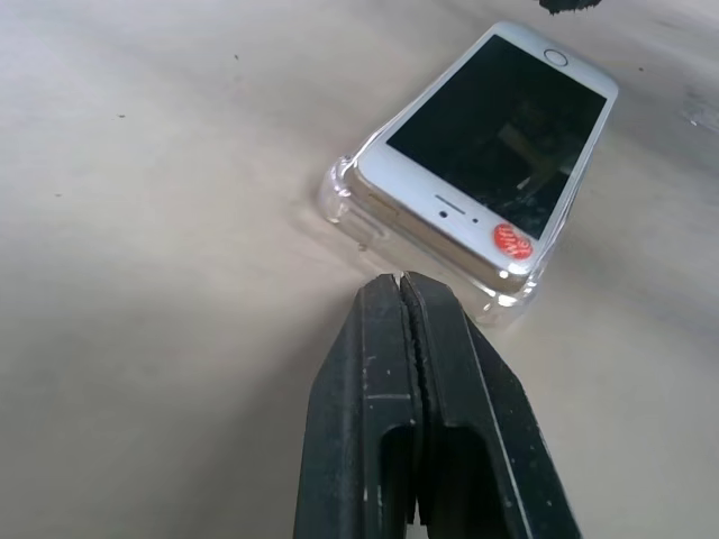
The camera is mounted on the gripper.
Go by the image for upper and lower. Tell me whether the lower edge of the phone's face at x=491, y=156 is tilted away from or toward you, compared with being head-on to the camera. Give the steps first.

Normal (right, down, forward): x=0.23, y=-0.54, z=-0.81
Result: Toward.

